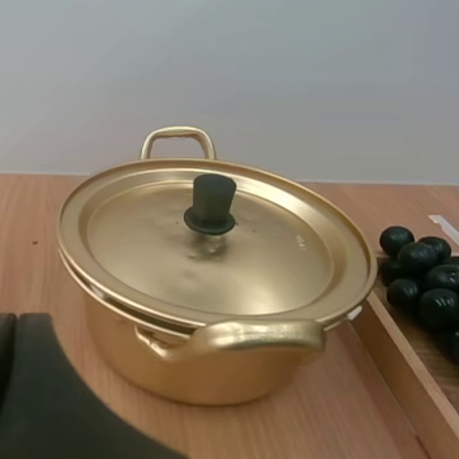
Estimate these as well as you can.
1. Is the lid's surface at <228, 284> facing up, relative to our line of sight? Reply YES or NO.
YES
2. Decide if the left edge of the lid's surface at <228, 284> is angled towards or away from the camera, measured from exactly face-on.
towards
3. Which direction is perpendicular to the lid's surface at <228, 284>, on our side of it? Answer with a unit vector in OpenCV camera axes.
[0.16, -0.85, -0.50]
